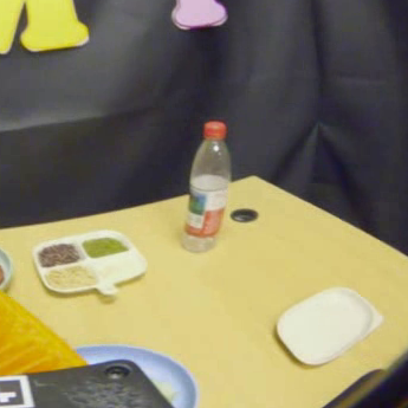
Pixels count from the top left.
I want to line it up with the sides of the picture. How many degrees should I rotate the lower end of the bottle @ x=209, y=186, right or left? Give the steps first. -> Ends: lower x=196, y=251; upper x=214, y=121
Result: turn it right by 8°
